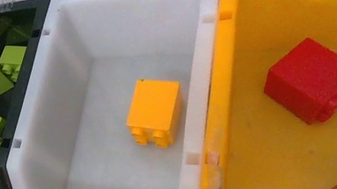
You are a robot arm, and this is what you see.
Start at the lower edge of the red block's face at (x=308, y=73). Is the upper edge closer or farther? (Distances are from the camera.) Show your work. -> Normal (right, down, forward): x=-0.12, y=-0.42, z=-0.90
Result: farther
